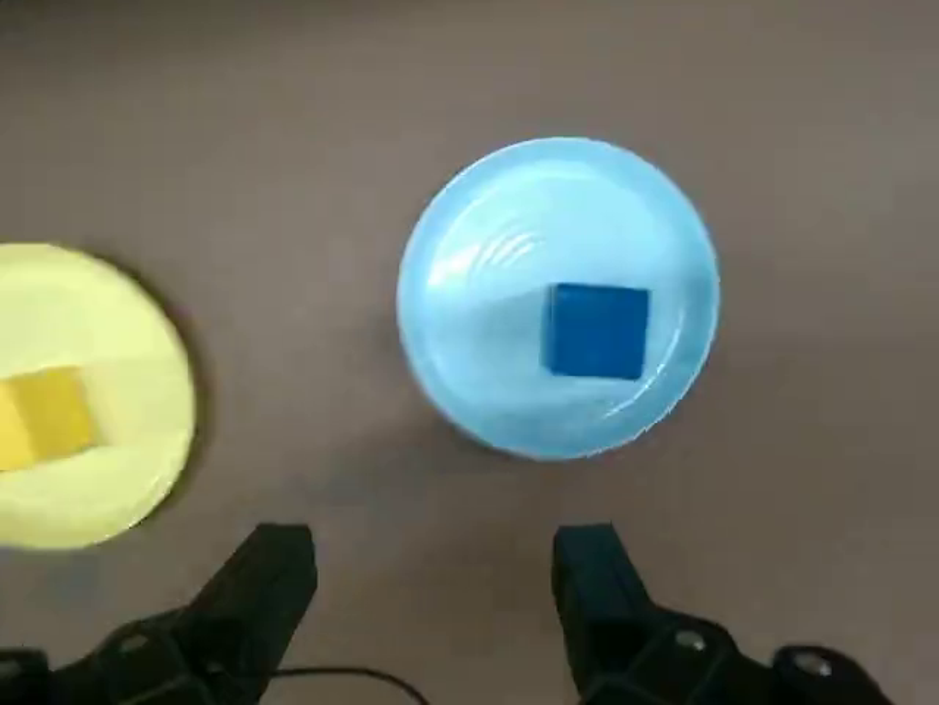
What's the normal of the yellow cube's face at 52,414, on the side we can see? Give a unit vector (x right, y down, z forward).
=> (0.97, -0.24, -0.09)
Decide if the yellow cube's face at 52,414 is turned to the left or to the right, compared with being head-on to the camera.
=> Right.
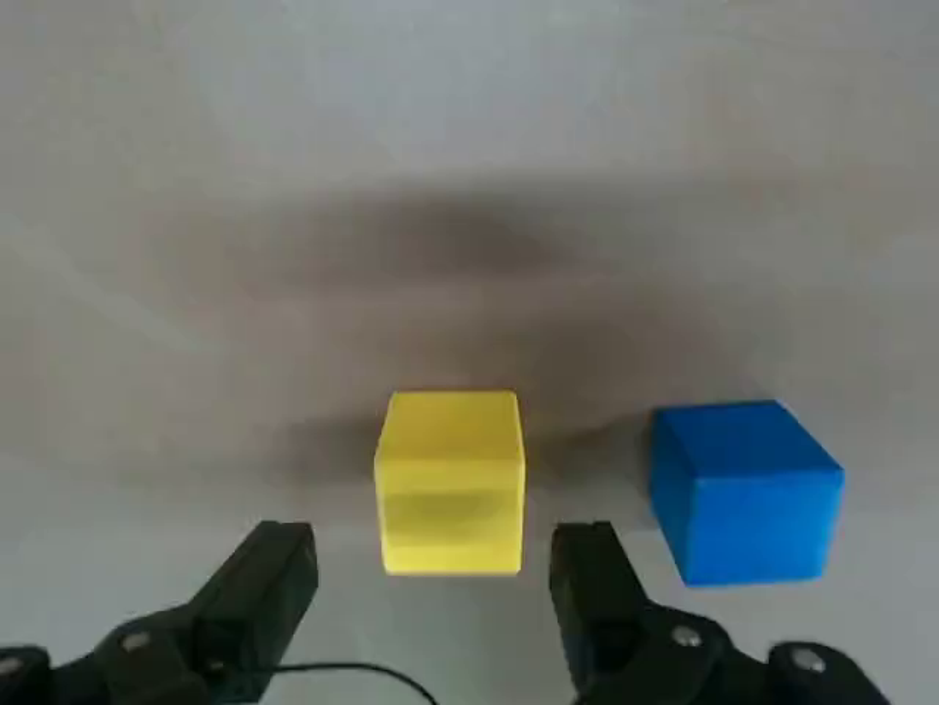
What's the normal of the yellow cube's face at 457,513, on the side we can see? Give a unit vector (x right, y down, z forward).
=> (-0.02, 0.40, -0.92)
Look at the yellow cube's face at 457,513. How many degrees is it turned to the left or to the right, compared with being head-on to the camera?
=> Left by 3°.
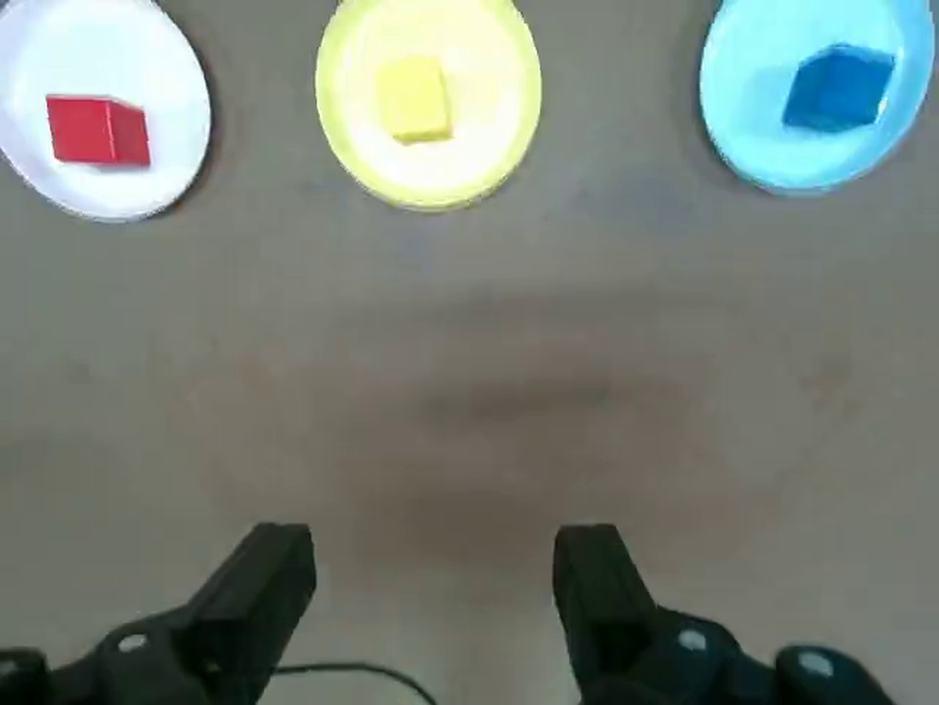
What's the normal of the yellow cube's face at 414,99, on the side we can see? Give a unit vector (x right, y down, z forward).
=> (-0.01, 0.26, -0.97)
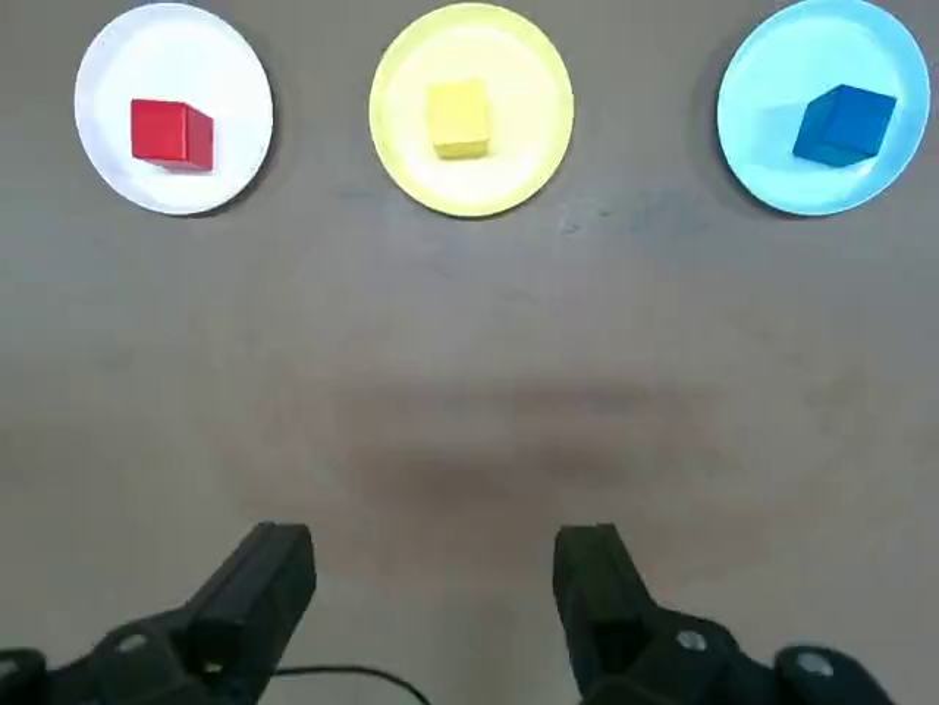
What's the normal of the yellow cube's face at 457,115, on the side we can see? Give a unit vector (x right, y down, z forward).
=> (-0.03, 0.15, -0.99)
